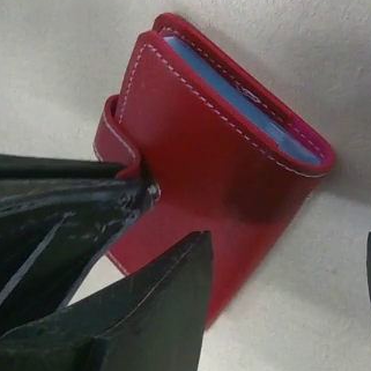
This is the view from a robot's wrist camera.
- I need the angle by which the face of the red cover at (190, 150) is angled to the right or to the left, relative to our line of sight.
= left by 43 deg
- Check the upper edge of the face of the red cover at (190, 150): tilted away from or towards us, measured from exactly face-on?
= towards
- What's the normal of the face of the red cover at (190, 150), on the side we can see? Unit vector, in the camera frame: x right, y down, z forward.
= x=-0.64, y=0.40, z=-0.66
